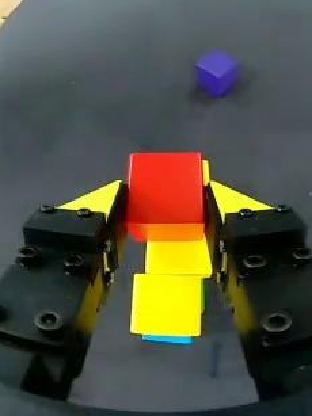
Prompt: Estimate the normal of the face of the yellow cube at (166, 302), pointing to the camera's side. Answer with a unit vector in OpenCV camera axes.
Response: (-0.14, -0.31, -0.94)

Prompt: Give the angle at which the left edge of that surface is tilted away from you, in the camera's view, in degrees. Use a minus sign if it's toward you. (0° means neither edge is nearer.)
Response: 6

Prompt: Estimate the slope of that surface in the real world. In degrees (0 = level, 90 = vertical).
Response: 0 deg

